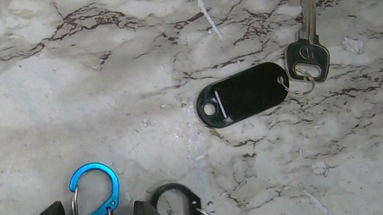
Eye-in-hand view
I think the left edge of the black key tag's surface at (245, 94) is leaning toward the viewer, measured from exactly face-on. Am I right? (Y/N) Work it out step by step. Normal (right, down, forward): [0.29, -0.18, -0.94]
Result: Y
